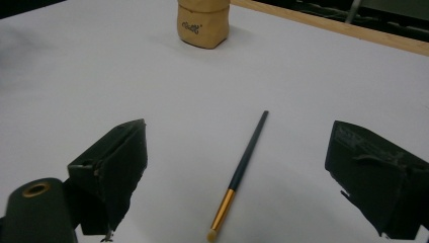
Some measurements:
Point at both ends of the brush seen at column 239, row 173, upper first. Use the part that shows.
column 266, row 110 and column 209, row 242
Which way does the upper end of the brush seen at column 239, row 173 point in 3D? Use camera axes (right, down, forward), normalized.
(0.42, -0.65, 0.63)
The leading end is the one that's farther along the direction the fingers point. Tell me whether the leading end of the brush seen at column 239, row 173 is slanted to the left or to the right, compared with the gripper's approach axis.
right
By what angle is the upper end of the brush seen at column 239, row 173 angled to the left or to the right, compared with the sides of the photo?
right by 24°
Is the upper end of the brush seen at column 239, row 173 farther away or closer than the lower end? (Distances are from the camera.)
farther away
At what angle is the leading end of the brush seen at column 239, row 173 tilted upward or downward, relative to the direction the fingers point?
up by 28°
